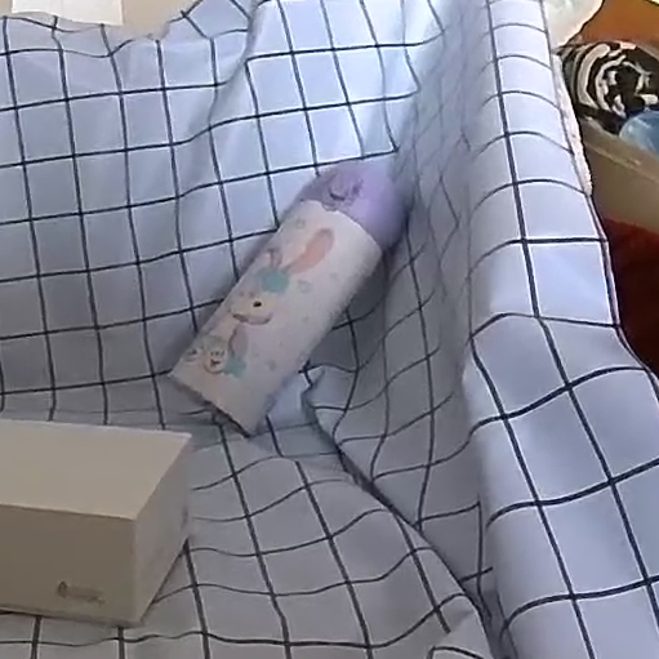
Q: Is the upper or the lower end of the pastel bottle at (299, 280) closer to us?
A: Lower.
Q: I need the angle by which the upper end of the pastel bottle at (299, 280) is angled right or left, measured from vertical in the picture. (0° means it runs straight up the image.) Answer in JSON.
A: {"direction": "right", "degrees": 36}
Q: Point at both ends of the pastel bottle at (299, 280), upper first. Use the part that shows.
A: (390, 157) and (209, 406)
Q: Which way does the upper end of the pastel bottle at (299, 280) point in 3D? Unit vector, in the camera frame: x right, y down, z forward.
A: [0.56, -0.79, 0.24]
